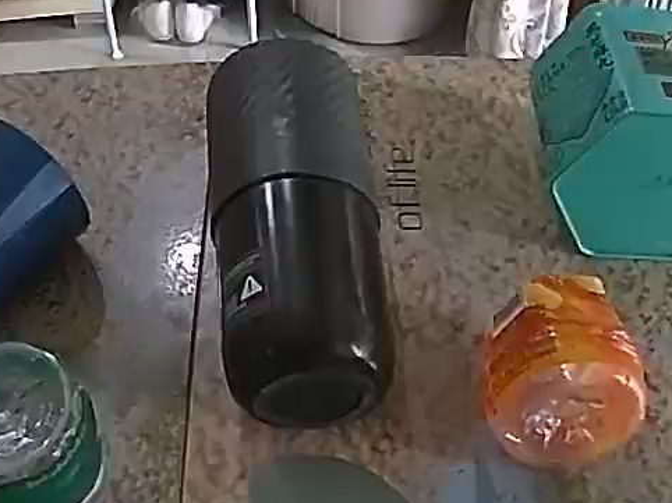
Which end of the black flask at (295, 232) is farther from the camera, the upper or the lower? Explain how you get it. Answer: Ends: upper (265, 40); lower (325, 425)
Axis, lower to upper (right, down, forward): x=-0.15, y=-0.82, z=0.56
Result: Upper
